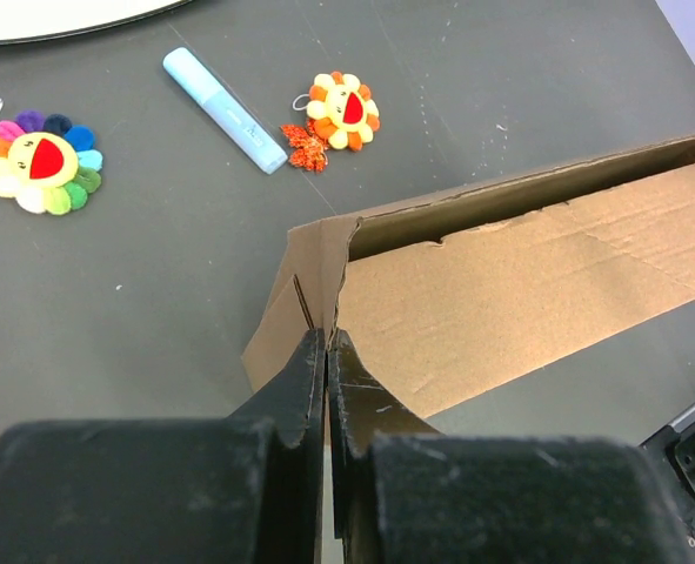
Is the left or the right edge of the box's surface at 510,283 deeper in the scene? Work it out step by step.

Normal (right, down, forward): (0.27, -0.31, -0.91)
Result: Right.

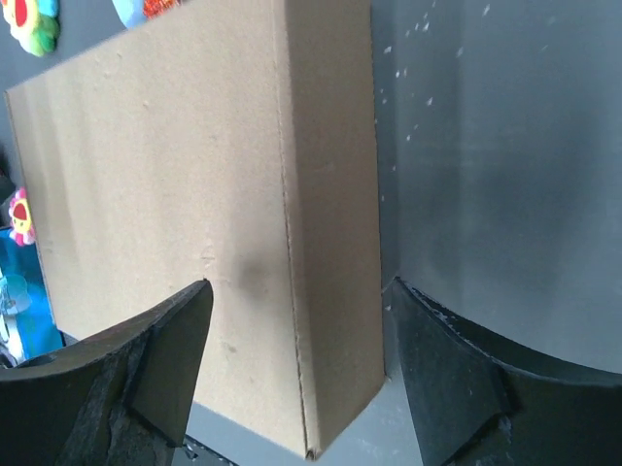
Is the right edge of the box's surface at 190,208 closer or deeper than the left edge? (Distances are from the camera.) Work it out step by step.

Normal (right, down, forward): (-0.59, 0.18, -0.78)
Result: Closer.

